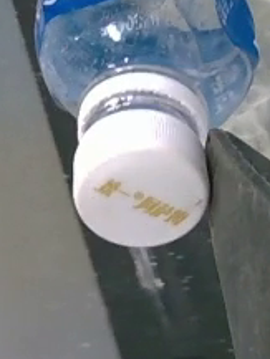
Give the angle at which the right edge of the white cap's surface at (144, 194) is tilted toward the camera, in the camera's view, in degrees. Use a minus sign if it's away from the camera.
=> 0
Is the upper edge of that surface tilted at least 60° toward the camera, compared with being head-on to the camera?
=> no
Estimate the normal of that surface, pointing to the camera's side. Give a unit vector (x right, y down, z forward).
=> x=-0.01, y=0.64, z=-0.76
